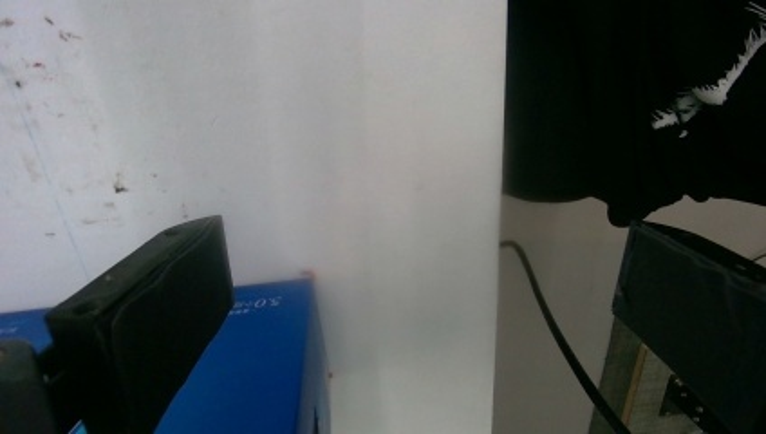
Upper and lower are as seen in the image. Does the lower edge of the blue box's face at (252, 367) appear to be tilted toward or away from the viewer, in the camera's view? Toward the viewer
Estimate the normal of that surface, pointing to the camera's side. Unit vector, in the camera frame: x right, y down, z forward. [-0.06, -0.92, -0.39]
